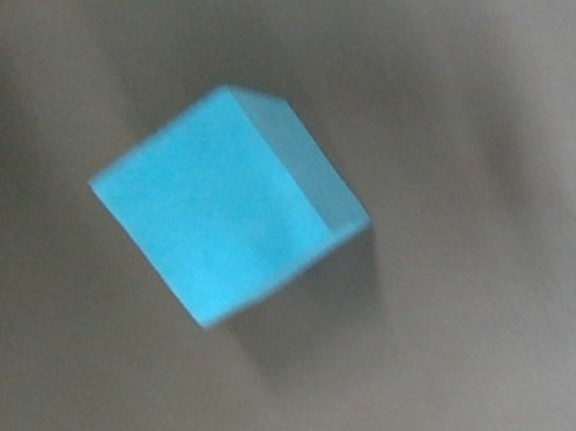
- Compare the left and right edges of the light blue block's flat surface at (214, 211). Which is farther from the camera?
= left
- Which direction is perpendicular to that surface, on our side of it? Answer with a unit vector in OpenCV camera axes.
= [-0.31, 0.06, -0.95]
